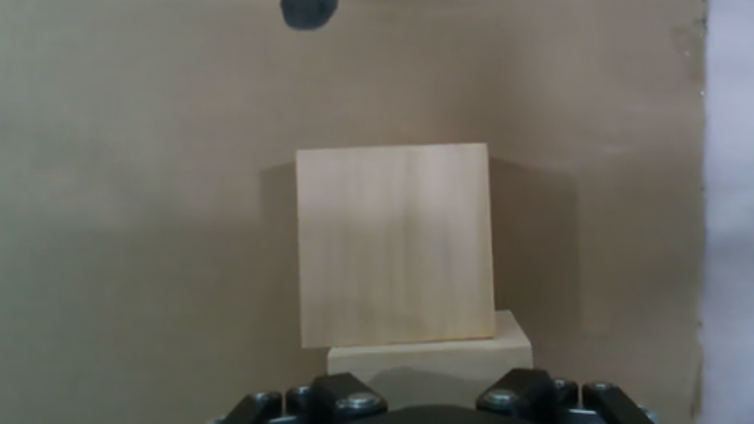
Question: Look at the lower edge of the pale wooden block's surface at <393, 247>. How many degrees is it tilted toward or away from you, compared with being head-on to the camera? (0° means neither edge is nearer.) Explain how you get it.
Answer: Normal (right, down, forward): x=-0.07, y=-0.05, z=-1.00
Result: 0°

